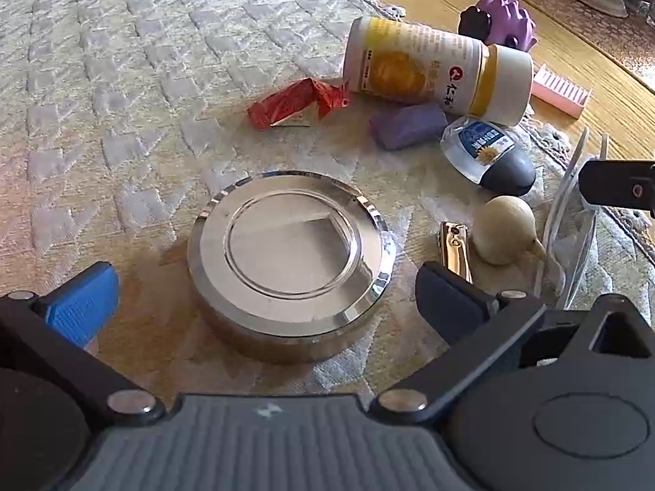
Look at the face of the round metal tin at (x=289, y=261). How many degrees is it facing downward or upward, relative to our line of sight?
upward by 33 deg
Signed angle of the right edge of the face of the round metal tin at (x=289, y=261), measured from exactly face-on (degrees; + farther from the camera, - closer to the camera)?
2
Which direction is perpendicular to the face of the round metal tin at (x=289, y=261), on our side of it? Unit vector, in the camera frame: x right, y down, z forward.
[0.09, -0.57, -0.82]
